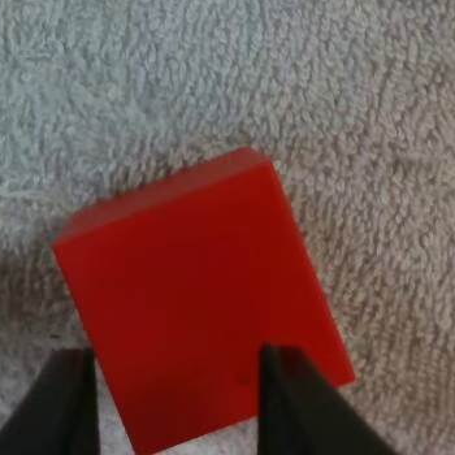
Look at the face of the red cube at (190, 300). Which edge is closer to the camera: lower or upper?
The upper edge
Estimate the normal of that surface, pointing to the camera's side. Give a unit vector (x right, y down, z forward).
x=0.10, y=0.19, z=-0.98
